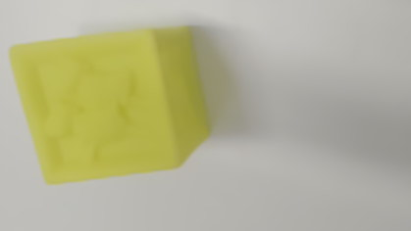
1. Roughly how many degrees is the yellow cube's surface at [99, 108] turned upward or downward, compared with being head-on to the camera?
10° down
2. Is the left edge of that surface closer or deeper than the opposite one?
deeper
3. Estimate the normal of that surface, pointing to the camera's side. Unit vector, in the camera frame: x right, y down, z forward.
x=-0.22, y=0.16, z=-0.96
